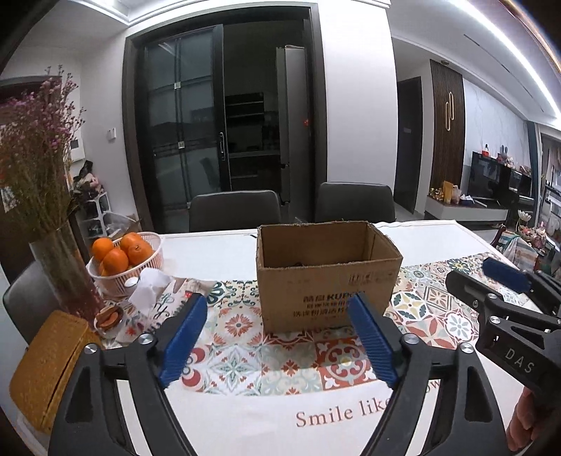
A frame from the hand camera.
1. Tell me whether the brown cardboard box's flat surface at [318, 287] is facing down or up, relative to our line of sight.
Down
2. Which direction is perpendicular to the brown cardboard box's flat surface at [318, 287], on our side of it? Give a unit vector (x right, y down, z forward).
x=0.04, y=0.43, z=-0.90
